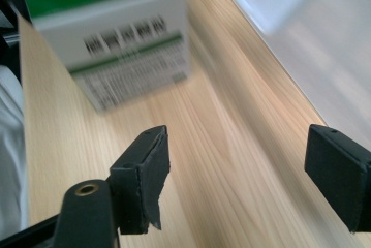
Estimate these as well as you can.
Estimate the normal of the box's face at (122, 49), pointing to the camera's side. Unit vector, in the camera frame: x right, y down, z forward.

x=0.43, y=0.72, z=-0.55

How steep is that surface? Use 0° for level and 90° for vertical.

85 degrees

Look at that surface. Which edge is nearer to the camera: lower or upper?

Upper

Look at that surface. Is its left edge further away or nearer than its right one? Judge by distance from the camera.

Nearer

